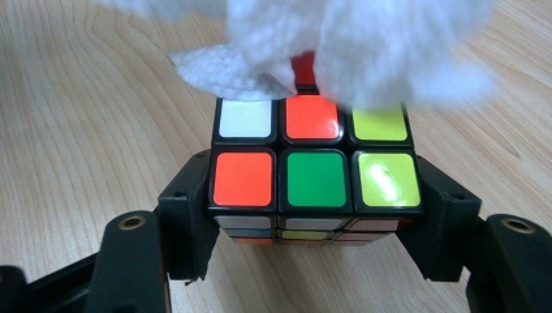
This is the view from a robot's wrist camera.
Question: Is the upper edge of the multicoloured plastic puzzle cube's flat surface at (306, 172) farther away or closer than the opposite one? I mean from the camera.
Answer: Farther away.

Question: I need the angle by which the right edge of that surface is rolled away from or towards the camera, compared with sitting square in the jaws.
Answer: 0°.

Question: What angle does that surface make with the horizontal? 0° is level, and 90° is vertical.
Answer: 5°.

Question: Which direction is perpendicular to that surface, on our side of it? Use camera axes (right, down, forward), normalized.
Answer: x=0.00, y=-0.41, z=-0.91

